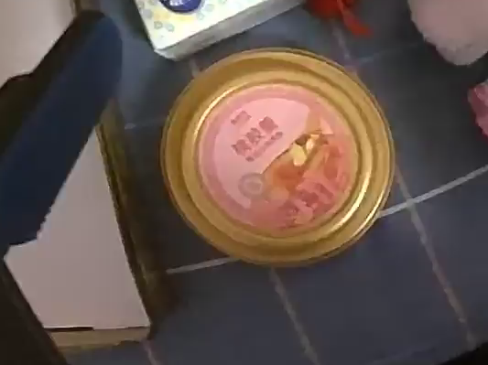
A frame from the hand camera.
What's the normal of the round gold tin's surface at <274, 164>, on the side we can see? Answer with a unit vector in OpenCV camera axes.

x=-0.07, y=0.05, z=-1.00

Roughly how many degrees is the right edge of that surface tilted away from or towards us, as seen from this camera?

1° towards us.

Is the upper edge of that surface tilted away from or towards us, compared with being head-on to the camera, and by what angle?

1° towards us.

